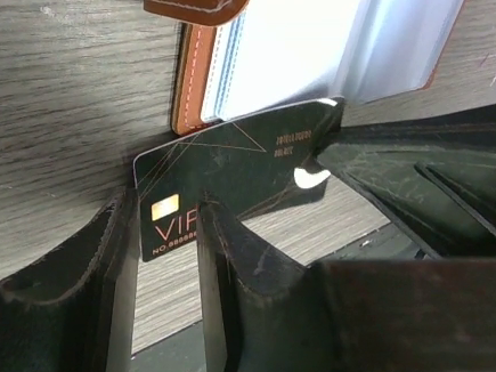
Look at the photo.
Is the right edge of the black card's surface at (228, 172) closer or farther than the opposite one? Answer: Farther.
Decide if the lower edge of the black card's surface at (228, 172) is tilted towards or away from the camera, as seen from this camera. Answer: Away.
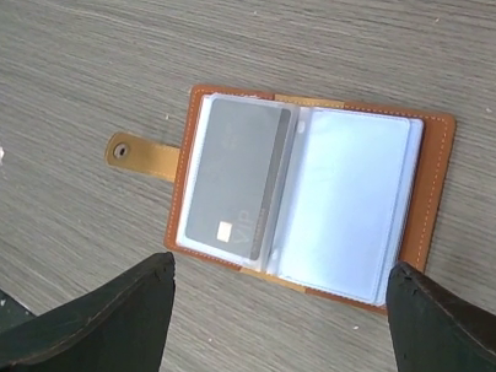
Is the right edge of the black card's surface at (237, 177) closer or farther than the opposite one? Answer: Closer.
